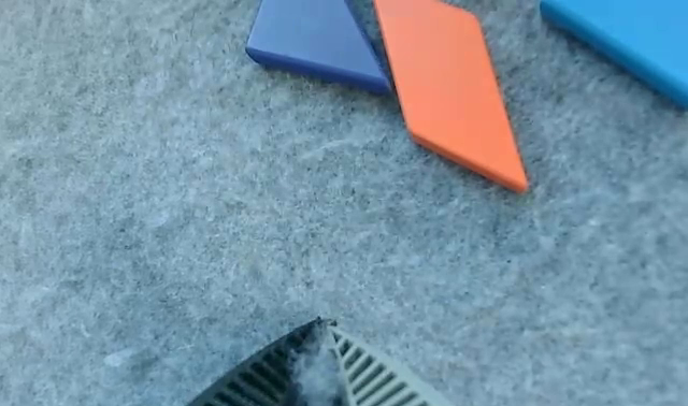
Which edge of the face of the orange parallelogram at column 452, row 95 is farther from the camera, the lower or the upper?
upper
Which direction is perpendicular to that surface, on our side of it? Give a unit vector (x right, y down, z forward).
x=-0.25, y=-0.18, z=-0.95
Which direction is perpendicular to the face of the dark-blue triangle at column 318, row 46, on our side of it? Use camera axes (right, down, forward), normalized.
x=-0.27, y=-0.16, z=-0.95
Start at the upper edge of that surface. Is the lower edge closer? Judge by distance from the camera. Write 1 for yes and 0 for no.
1
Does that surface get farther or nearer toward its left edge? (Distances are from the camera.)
farther
